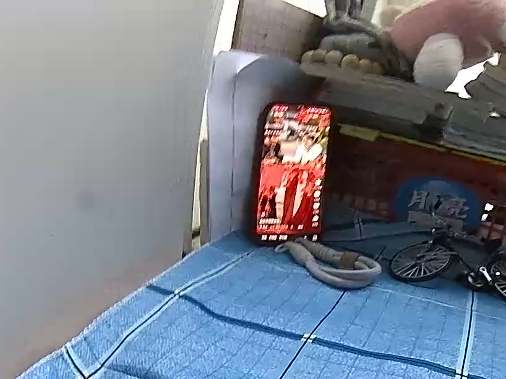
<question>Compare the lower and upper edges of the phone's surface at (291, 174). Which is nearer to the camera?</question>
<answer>Lower.</answer>
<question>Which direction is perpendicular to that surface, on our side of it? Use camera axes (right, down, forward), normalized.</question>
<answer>(0.02, -0.12, -0.99)</answer>
